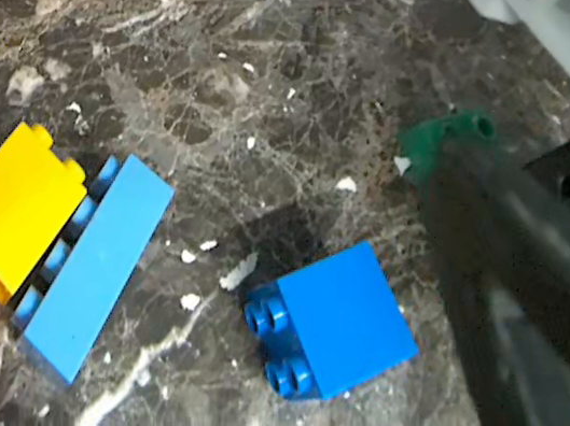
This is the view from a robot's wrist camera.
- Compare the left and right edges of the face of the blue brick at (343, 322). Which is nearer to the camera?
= left
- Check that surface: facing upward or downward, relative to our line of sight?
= up
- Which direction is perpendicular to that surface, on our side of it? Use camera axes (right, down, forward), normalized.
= [0.37, -0.21, -0.90]
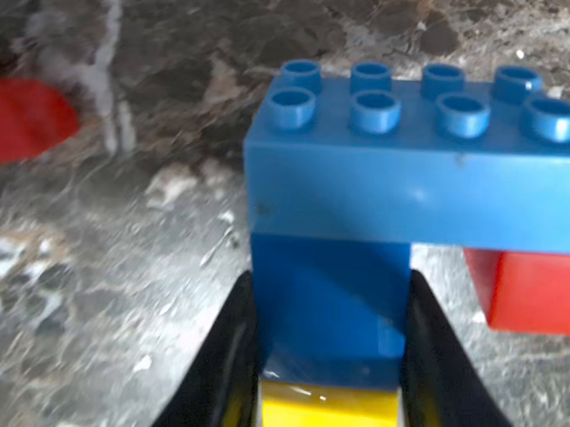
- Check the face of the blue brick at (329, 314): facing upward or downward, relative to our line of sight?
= down
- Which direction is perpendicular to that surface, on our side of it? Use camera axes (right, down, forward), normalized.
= [-0.15, 0.59, -0.79]
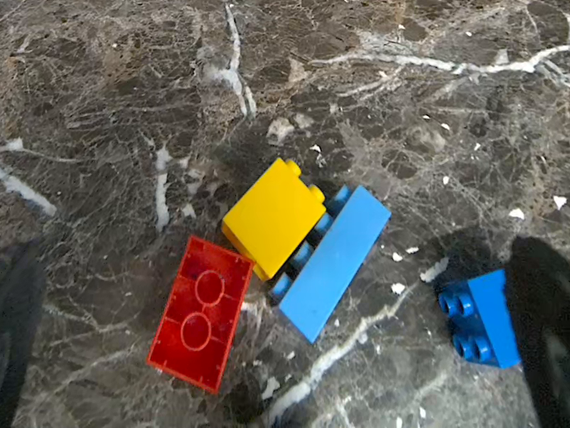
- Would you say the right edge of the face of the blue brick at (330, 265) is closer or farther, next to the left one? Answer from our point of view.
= farther
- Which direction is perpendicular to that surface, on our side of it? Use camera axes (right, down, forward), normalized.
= [0.13, -0.16, -0.98]
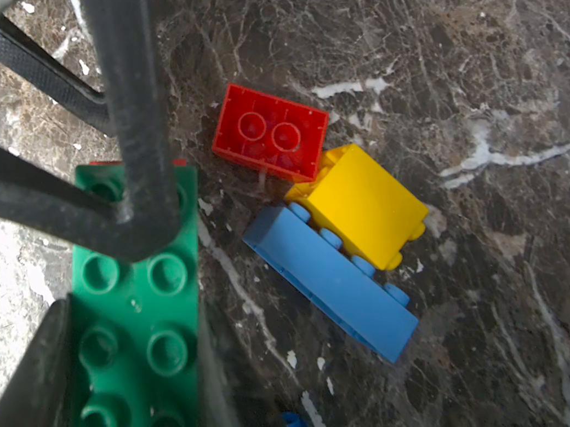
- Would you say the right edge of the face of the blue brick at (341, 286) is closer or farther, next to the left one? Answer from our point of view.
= farther
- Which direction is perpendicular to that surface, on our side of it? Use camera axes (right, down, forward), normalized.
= [0.33, 0.02, -0.94]
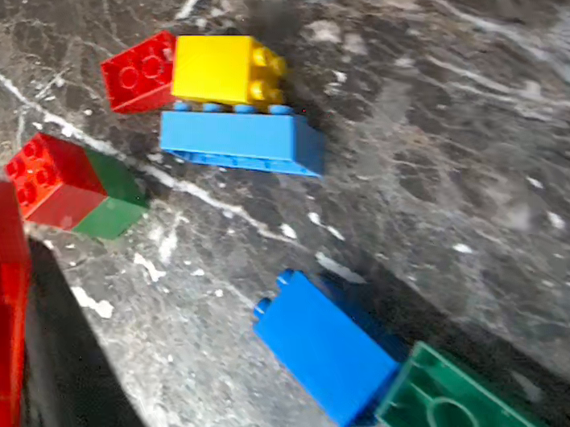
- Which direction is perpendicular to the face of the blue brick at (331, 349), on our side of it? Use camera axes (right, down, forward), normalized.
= [-0.34, -0.10, -0.94]
